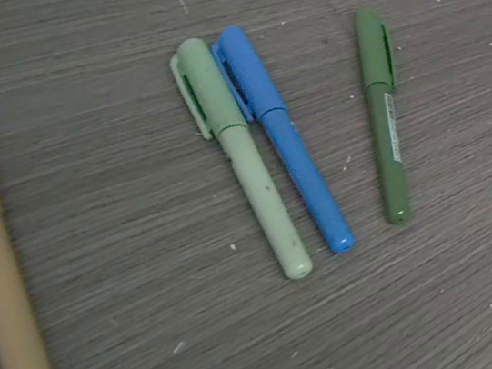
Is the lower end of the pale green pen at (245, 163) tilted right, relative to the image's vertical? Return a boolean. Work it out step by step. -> Ends: lower (305, 277); upper (181, 40)
Result: true
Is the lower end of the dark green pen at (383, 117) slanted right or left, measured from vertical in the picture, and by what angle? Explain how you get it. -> Ends: lower (398, 224); upper (368, 8)
Result: 8 deg right
